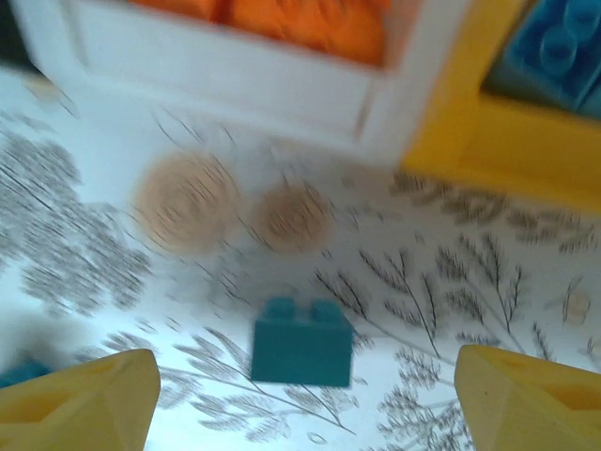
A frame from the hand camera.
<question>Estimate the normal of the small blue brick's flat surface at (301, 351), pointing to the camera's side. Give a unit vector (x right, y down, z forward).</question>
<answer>x=0.04, y=-0.11, z=-0.99</answer>
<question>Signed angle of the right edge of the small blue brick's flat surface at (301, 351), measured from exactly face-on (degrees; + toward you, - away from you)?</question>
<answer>-3</answer>
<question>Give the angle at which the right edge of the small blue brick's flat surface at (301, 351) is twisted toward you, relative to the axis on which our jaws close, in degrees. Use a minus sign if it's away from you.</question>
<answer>-3</answer>
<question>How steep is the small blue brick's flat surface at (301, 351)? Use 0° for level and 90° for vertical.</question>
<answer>2 deg</answer>
